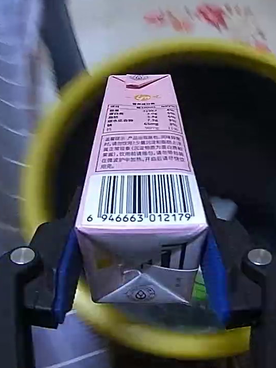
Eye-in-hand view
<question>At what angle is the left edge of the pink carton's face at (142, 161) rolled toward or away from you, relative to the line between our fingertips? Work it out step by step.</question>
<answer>Normal (right, down, forward): (-0.03, -0.72, -0.69)
Line between the fingertips: (1.00, 0.00, 0.00)
Result: 2 deg away from me</answer>
